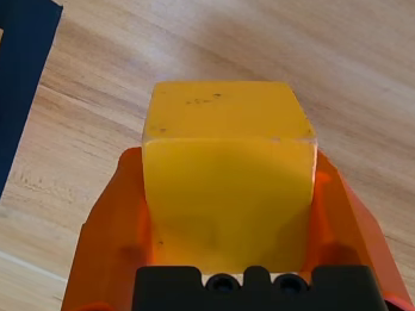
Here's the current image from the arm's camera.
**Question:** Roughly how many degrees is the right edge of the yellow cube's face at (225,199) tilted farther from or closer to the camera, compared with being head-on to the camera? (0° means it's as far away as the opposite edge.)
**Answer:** farther by 2 deg

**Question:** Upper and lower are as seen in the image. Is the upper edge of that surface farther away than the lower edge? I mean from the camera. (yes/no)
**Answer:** no

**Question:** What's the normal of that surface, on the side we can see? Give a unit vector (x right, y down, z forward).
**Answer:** [0.00, 0.46, -0.89]

